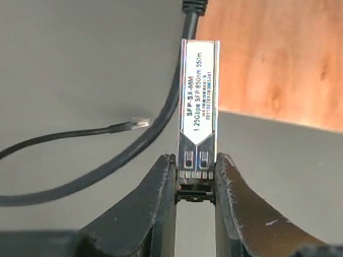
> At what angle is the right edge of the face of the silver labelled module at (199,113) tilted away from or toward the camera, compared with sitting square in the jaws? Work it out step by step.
Normal (right, down, forward): x=-0.05, y=-0.09, z=-1.00
Line between the fingertips: x=1.00, y=0.00, z=-0.08
Result: 2 degrees away from the camera.
